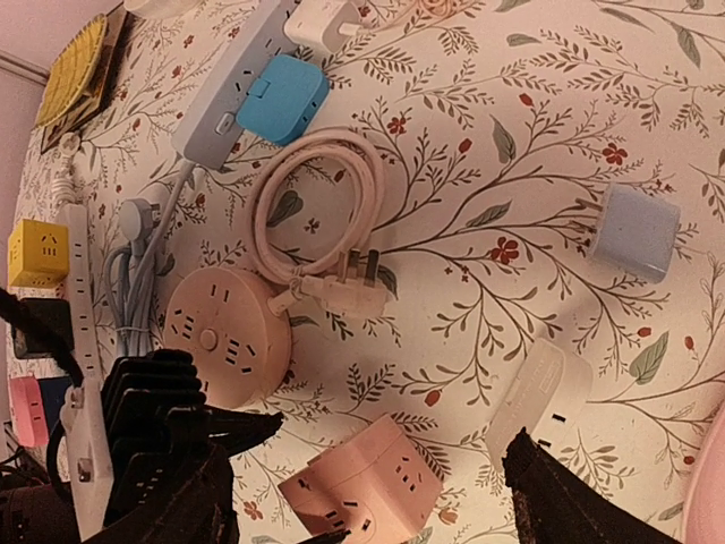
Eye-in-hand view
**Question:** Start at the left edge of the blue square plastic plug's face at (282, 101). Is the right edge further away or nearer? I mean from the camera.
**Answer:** Nearer

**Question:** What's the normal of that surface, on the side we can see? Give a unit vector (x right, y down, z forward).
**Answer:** x=-0.30, y=-0.02, z=-0.95

